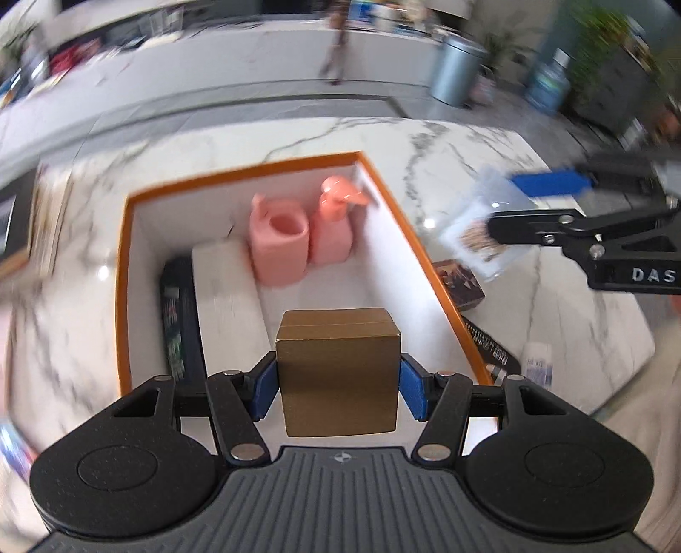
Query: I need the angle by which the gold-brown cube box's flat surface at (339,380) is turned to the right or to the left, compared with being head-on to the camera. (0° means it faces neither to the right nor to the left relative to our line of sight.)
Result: Right by 2°.
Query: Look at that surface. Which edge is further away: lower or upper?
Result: Lower.
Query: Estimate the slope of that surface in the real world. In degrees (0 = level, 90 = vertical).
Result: 43°.
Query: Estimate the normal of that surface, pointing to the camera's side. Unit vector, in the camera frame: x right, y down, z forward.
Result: (0.03, 0.18, -0.98)
